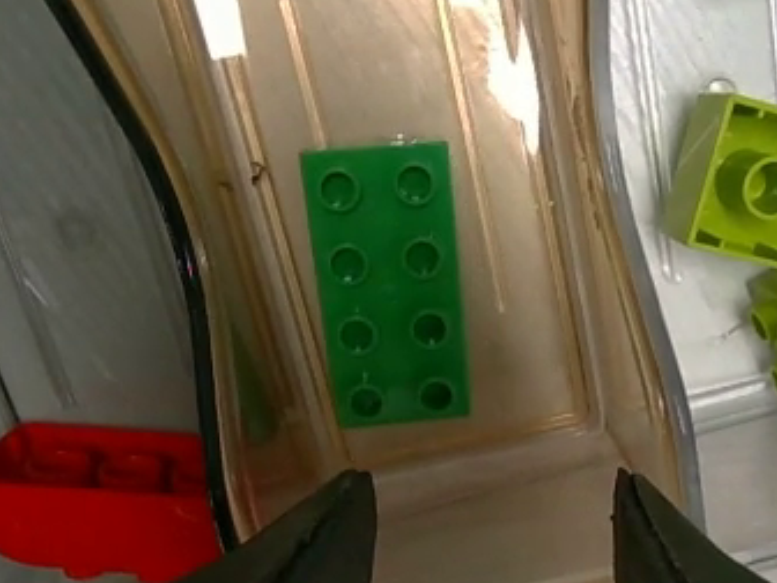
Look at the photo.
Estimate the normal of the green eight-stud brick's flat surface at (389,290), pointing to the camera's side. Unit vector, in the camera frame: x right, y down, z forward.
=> x=-0.01, y=0.22, z=-0.98
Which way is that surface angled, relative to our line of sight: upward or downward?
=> down
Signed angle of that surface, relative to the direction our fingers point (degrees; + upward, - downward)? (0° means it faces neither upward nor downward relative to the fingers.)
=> 32
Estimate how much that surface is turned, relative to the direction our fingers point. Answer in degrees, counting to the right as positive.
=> 9
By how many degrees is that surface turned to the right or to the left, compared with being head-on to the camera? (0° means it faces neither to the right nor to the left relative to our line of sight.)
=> left by 1 deg
